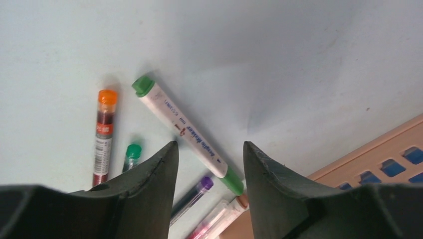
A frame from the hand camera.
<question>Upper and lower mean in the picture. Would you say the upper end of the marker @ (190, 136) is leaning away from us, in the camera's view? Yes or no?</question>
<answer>No.</answer>
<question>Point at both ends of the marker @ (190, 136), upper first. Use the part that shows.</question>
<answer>(138, 78) and (242, 193)</answer>
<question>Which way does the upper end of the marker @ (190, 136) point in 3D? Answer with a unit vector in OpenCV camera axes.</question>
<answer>[-0.51, -0.67, -0.54]</answer>
